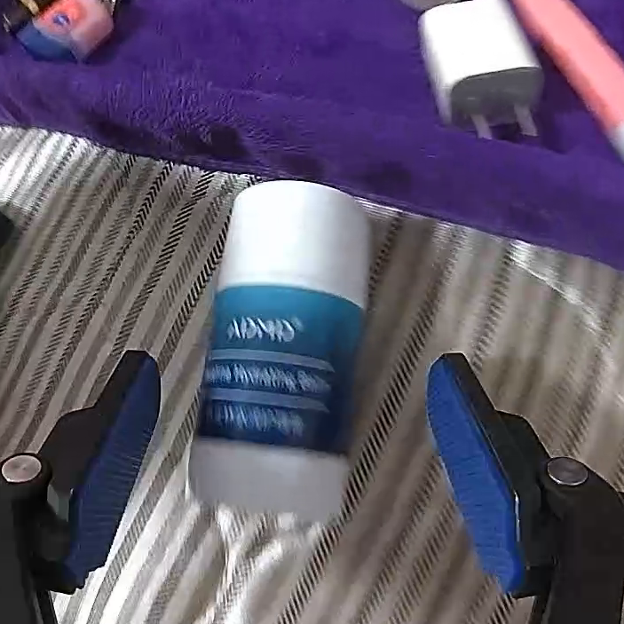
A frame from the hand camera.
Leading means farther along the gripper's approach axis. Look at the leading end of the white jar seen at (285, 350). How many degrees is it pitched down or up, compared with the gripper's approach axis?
53 deg up
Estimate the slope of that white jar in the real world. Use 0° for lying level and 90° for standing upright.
3 deg
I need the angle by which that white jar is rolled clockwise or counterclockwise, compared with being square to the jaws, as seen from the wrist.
6 deg clockwise
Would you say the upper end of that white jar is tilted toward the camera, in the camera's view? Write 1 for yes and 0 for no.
0
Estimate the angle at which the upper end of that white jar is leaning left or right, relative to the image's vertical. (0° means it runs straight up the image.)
6 deg right
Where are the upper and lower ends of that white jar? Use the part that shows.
(301, 182) and (269, 517)
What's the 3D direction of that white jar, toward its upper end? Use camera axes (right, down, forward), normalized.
[0.08, -0.97, 0.22]
